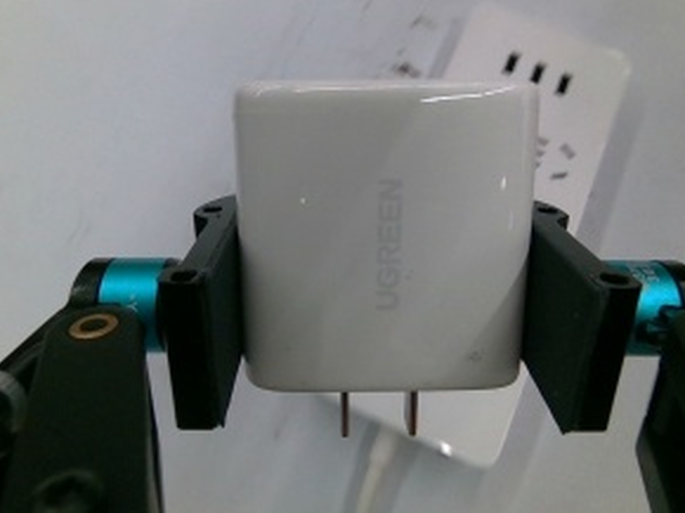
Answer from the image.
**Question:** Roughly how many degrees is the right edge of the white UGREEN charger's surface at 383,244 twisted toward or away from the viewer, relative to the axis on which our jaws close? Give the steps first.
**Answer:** Normal (right, down, forward): (0.01, 0.24, -0.97)
Line between the fingertips: (1.00, 0.00, 0.03)
Result: 1 degree toward

